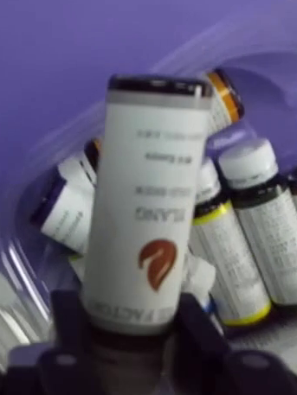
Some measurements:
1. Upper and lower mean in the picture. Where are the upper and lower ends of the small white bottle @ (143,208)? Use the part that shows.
(170,76) and (118,333)
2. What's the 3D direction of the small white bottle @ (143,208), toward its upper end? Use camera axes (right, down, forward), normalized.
[0.19, -0.97, -0.16]
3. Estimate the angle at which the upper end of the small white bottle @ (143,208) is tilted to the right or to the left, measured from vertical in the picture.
Right by 12°
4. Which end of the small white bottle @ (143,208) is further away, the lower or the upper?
Lower
